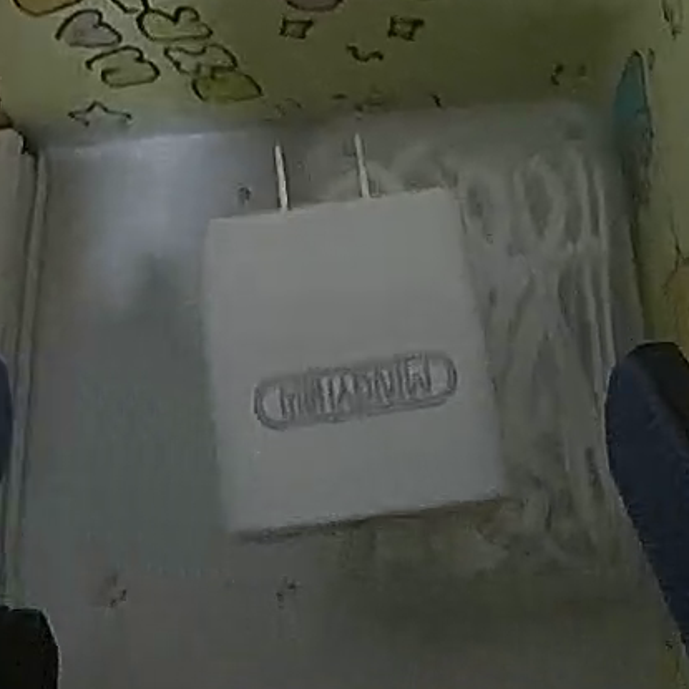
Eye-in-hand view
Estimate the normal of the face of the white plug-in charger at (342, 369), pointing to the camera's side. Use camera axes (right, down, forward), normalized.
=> (-0.07, -0.22, -0.97)
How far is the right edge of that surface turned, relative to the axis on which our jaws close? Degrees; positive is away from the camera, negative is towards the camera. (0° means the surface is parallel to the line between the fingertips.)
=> -6
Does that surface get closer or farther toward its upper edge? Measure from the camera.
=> farther
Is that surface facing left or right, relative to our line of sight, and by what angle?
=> left by 4 deg
